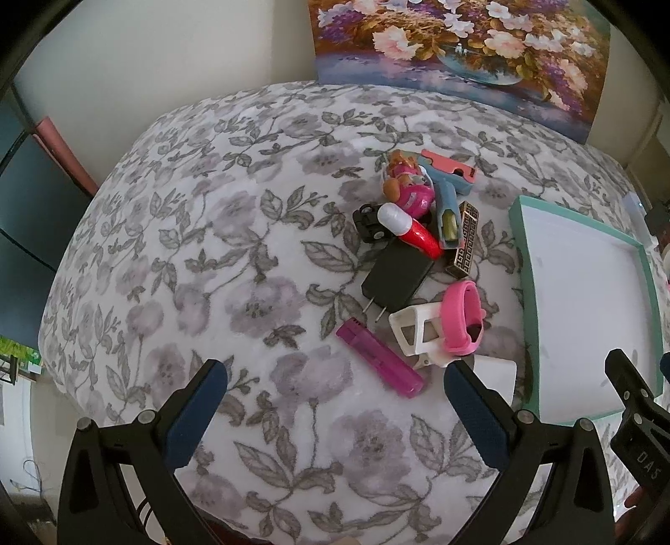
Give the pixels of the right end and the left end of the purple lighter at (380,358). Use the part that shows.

(417,394) and (344,322)

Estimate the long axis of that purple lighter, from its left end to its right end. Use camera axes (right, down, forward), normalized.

(0.68, 0.65, -0.34)

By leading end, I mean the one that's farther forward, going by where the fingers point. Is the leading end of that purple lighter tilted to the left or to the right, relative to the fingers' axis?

left

